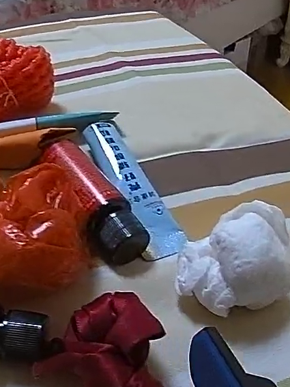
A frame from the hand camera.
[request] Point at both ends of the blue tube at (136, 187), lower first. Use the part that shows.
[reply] (177, 253) and (92, 123)
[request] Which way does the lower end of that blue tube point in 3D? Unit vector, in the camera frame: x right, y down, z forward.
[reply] (0.48, 0.73, -0.48)
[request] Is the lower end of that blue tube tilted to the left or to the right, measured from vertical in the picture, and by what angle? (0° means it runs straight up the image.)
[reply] 33 deg to the right
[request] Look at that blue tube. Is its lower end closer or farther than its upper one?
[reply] closer
